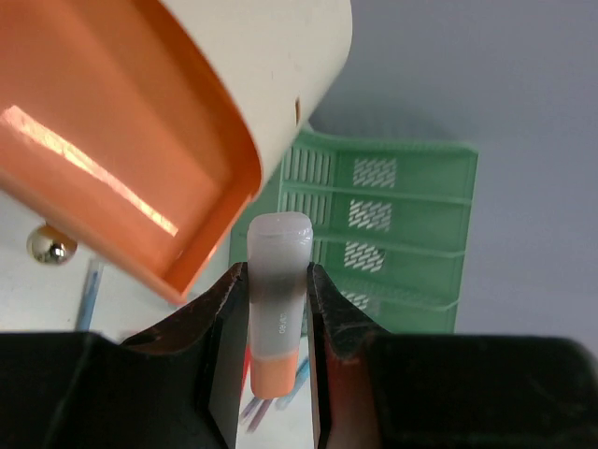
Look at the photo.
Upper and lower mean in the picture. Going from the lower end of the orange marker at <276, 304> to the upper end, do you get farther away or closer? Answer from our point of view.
closer
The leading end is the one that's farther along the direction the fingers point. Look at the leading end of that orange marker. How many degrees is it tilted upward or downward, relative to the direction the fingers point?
upward by 73°
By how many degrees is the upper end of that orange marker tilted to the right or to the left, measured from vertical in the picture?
to the right by 3°
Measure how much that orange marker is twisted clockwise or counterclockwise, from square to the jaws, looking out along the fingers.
clockwise by 4°
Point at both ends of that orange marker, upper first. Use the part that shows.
<281, 211> and <271, 406>
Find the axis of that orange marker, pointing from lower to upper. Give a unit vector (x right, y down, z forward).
(0.07, -0.84, -0.54)
